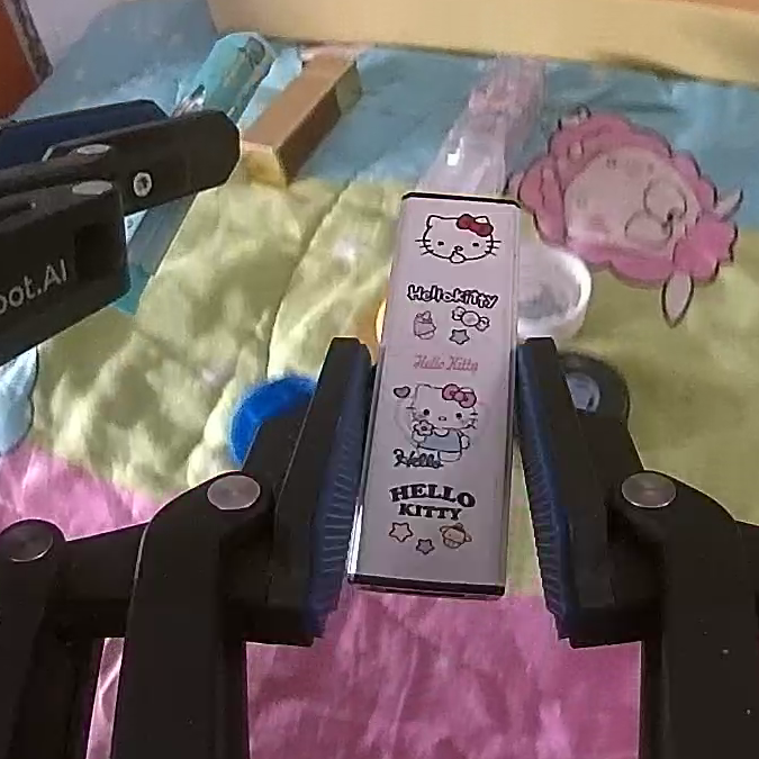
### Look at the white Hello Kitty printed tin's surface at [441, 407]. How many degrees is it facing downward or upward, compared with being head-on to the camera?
20 degrees up

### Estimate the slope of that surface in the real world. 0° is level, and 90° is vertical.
10 degrees

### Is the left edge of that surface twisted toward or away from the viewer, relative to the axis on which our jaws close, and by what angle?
1 degree toward

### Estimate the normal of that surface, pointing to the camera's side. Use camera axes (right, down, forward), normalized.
[-0.07, -0.38, -0.92]

